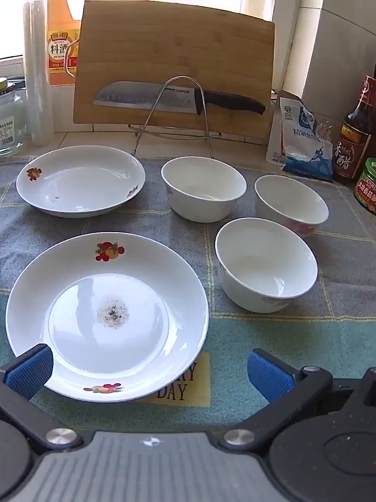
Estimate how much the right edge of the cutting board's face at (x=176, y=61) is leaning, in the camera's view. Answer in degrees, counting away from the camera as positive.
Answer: 7
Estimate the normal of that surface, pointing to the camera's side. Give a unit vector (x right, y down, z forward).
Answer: x=0.14, y=0.36, z=-0.92
